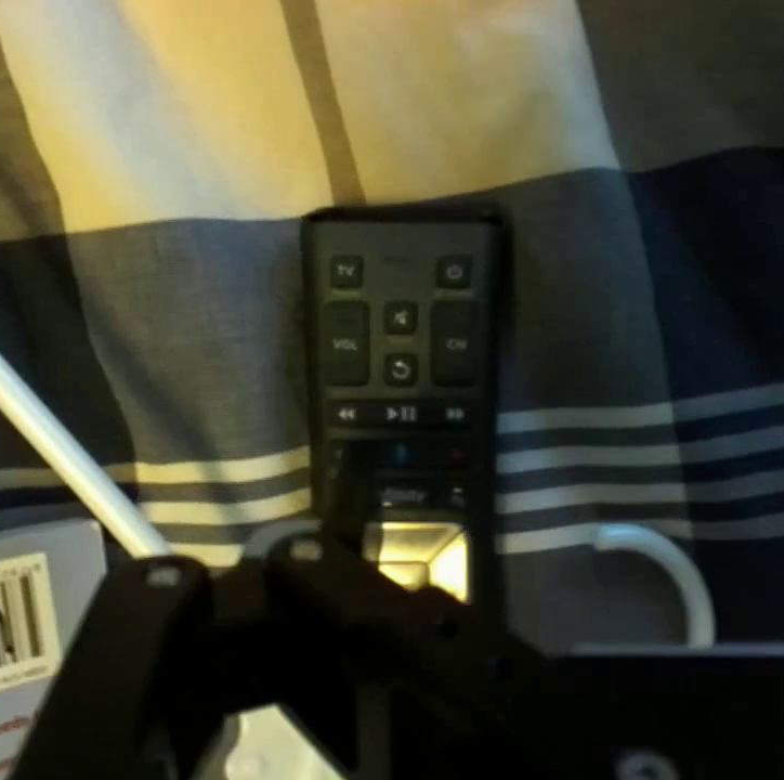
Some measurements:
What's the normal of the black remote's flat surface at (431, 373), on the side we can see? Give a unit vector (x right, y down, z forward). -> x=-0.04, y=0.00, z=-1.00
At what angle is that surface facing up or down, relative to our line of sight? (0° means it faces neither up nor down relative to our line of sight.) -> 1° up
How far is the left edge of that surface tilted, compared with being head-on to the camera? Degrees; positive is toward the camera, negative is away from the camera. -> 0
